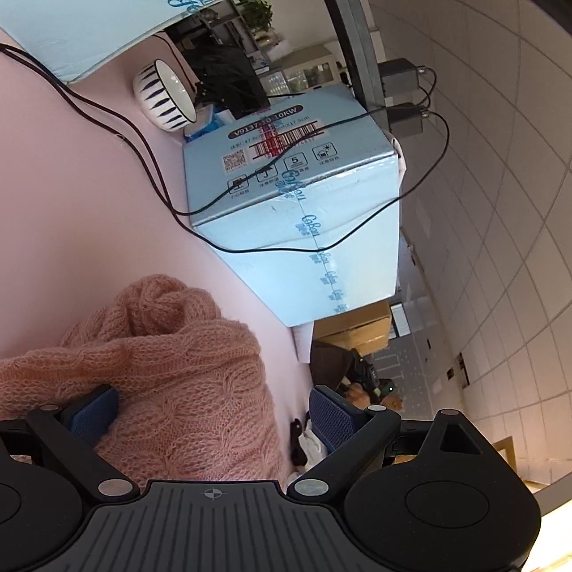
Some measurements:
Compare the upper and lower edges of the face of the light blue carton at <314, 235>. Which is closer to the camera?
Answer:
The upper edge
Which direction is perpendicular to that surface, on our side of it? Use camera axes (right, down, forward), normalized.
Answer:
x=0.19, y=0.87, z=-0.45
